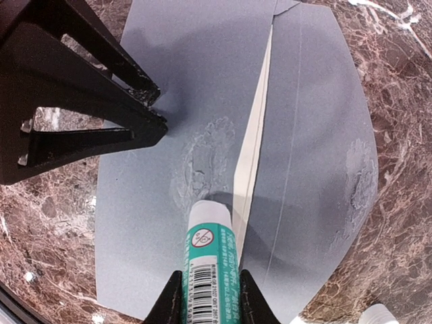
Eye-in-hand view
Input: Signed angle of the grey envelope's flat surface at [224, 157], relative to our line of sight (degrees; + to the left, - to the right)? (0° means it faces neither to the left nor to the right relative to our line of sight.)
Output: 5
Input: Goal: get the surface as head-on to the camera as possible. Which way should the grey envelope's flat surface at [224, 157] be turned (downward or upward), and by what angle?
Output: Turn it up by 1 degree.
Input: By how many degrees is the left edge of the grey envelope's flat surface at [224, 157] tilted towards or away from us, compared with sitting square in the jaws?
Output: Away by 8 degrees.
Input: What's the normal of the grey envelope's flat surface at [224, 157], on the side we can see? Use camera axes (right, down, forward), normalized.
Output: [-0.12, 0.03, -0.99]
